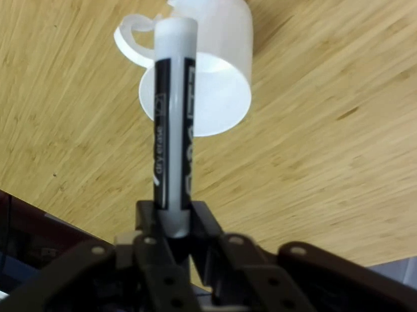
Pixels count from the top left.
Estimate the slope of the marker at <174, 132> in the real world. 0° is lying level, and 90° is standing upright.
46 degrees

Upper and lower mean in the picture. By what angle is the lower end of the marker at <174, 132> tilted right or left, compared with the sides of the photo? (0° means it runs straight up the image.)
left by 2 degrees

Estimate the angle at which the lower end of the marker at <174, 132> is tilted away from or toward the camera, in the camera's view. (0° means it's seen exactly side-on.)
away from the camera by 1 degree

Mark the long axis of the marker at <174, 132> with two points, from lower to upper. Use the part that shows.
<171, 238> and <177, 17>

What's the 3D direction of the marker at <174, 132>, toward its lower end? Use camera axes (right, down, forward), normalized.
x=-0.03, y=1.00, z=0.08

